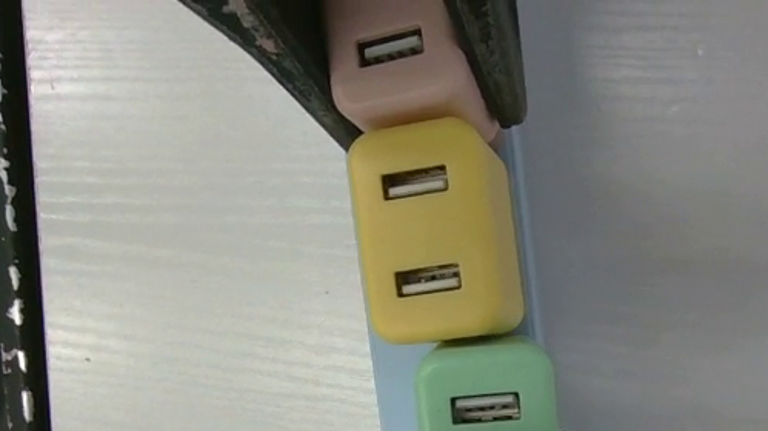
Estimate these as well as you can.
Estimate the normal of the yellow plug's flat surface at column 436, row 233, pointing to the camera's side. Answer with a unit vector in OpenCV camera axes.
[-0.27, -0.17, -0.95]
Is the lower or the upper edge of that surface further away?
The upper edge
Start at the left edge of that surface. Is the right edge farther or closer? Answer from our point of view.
Closer
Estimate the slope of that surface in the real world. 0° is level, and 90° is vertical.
8°
